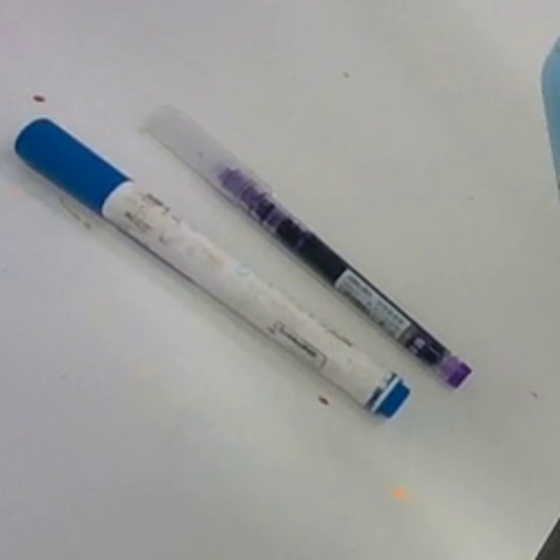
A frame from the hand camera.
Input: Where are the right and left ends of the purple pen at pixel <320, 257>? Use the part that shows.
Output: <463, 381> and <154, 113>
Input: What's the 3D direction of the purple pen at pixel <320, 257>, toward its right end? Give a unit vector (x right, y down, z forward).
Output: x=0.71, y=0.65, z=-0.27
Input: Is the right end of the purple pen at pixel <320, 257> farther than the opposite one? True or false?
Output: false
